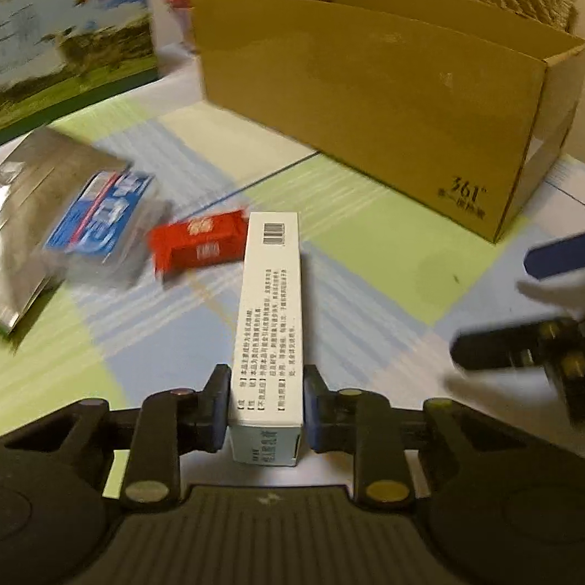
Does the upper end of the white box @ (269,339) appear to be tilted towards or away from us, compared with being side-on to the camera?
Away

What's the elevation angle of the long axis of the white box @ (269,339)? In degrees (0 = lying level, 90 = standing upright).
4 degrees

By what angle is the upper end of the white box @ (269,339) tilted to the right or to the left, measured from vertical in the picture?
Right by 2 degrees

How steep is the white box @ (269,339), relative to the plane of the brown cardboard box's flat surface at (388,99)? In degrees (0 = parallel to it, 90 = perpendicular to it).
43 degrees

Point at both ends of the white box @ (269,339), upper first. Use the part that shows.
(273,212) and (265,465)

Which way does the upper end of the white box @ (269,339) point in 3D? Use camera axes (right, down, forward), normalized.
x=-0.01, y=-0.71, z=0.71

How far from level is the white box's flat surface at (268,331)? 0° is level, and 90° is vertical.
5 degrees

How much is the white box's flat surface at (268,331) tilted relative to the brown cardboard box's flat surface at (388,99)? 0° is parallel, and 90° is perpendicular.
84 degrees

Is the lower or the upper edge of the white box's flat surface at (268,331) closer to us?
Lower

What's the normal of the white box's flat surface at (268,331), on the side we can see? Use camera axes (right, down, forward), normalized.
x=0.04, y=-0.71, z=-0.70

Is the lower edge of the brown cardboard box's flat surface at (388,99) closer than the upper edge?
No

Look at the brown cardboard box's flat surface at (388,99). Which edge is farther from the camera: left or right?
Left

